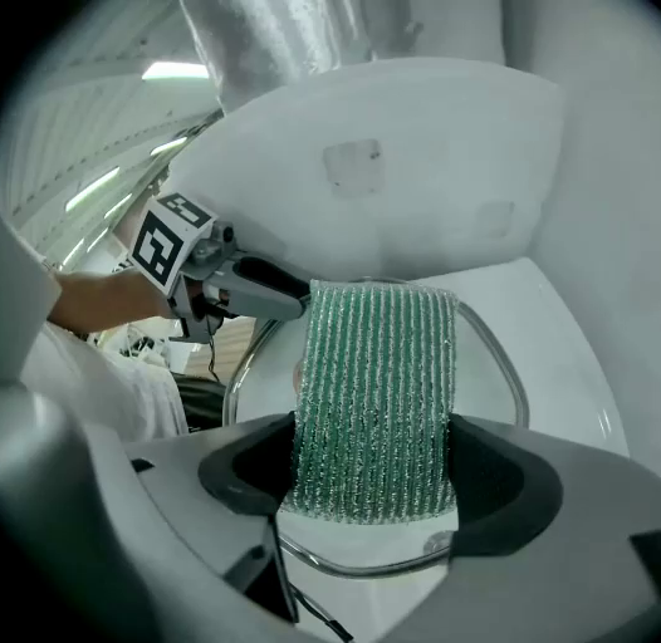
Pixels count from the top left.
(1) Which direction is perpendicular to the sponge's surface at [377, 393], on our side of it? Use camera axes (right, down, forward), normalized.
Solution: [-0.11, -0.34, -0.94]
